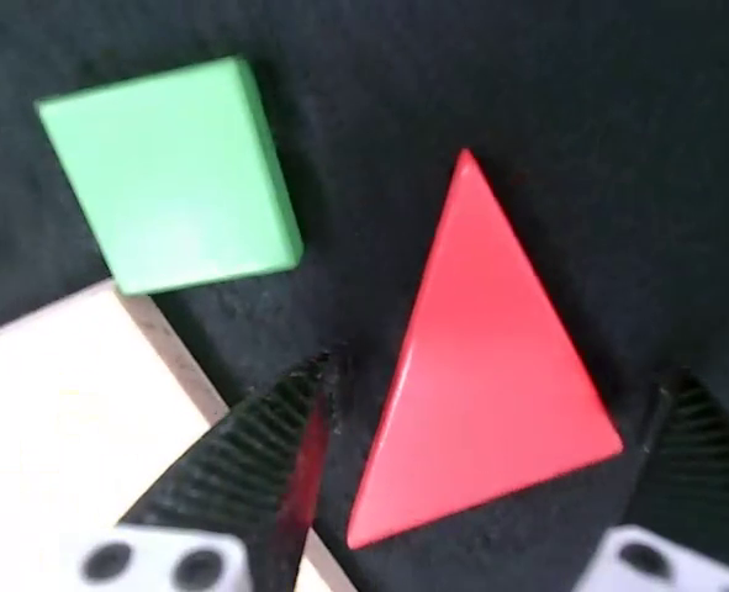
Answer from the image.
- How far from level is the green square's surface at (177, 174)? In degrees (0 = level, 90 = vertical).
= 1°
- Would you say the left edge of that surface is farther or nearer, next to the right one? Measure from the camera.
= Farther
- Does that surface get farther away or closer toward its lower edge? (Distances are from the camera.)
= Farther away
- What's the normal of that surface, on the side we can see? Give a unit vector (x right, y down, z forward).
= [-0.09, 0.46, -0.88]
